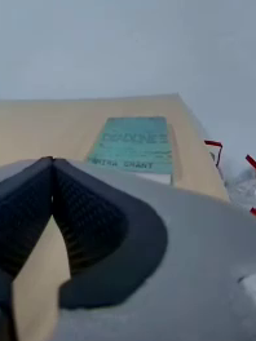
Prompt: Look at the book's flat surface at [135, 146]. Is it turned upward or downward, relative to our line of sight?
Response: Up

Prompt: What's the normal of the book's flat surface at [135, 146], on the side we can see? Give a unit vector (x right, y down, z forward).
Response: [-0.02, -0.79, -0.61]

